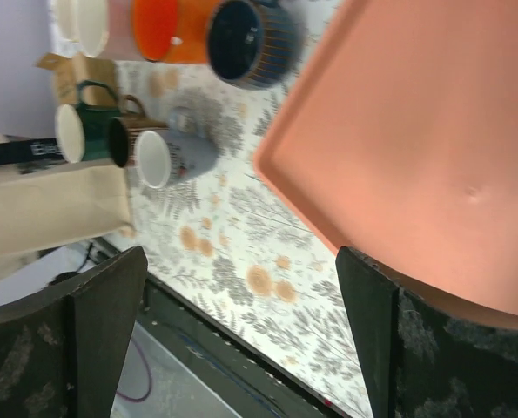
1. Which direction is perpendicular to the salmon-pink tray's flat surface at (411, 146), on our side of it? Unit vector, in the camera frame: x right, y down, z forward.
x=-0.63, y=0.20, z=-0.75
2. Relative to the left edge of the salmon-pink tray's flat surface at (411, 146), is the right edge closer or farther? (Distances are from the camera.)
closer
